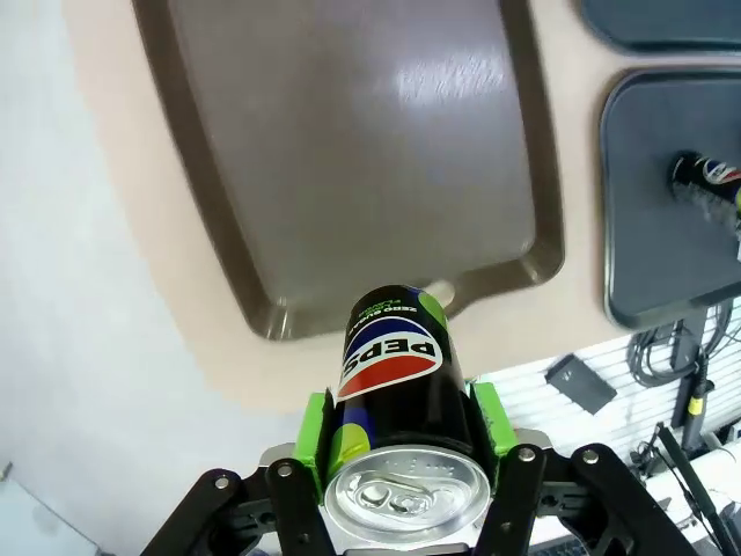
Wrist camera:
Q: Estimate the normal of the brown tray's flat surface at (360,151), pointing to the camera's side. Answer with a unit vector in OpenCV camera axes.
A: x=-0.01, y=0.47, z=-0.88
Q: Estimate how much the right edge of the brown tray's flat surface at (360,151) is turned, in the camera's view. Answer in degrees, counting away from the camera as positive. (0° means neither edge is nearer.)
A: -2
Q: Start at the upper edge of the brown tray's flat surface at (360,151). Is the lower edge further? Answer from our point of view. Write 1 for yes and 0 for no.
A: 1
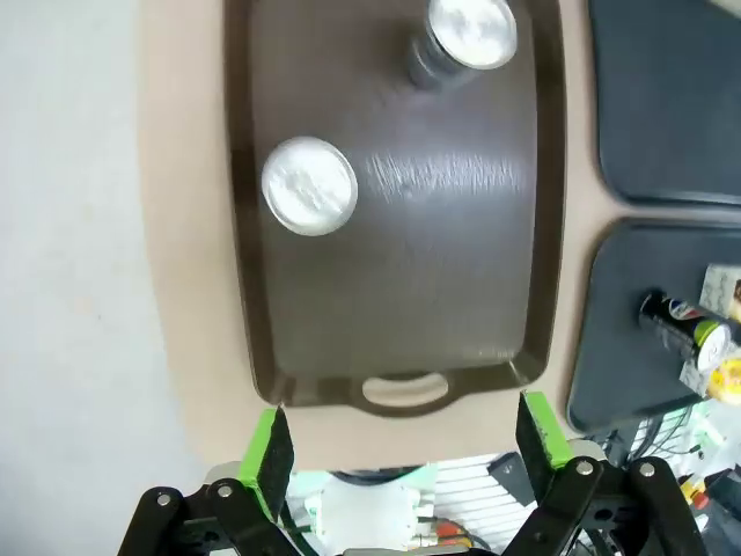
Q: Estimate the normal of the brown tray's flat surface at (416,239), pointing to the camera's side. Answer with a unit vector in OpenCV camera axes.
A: x=0.09, y=0.30, z=-0.95
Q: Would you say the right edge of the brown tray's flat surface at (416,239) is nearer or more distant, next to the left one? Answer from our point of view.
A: more distant
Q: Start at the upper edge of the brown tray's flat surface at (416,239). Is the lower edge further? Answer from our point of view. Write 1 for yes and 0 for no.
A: 1
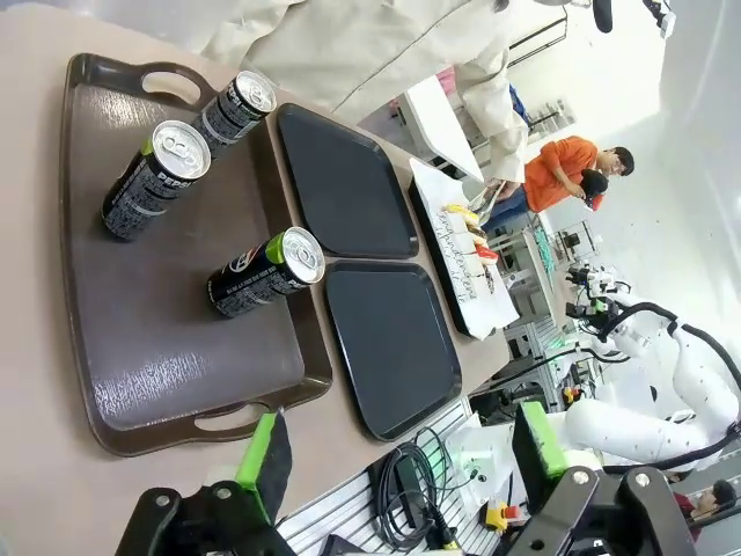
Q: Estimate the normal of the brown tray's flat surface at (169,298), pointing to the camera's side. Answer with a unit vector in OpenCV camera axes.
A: x=0.79, y=-0.33, z=-0.52
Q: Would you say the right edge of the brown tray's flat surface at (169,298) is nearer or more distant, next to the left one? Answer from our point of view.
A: more distant
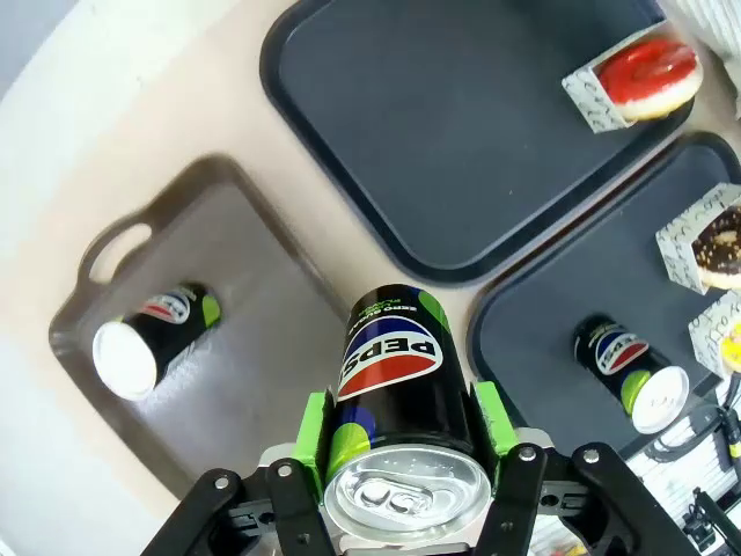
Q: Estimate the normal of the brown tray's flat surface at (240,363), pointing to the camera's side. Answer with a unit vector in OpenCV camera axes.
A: x=-0.02, y=0.24, z=-0.97
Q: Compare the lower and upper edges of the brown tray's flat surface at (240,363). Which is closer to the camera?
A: upper
